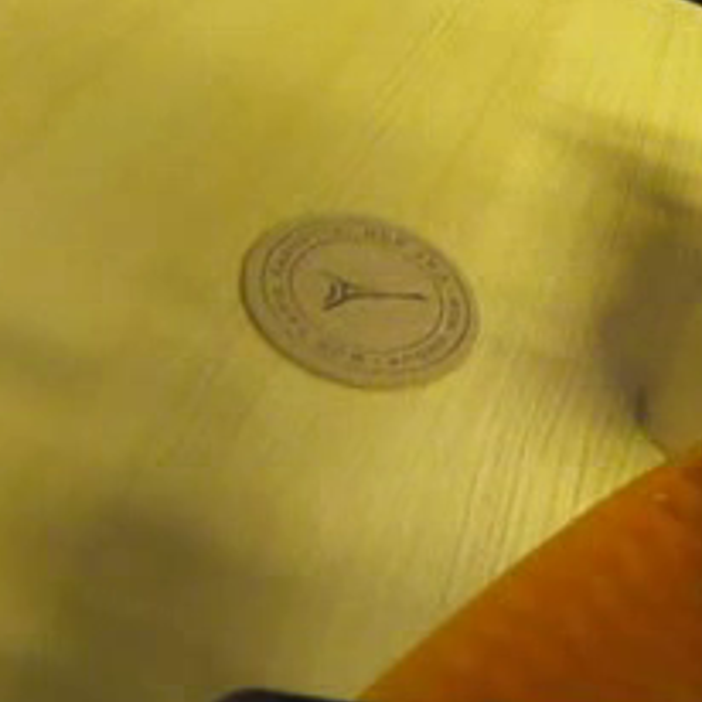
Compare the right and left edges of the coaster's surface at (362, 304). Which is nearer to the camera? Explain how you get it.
Normal (right, down, forward): [0.20, -0.56, -0.81]
Result: the left edge
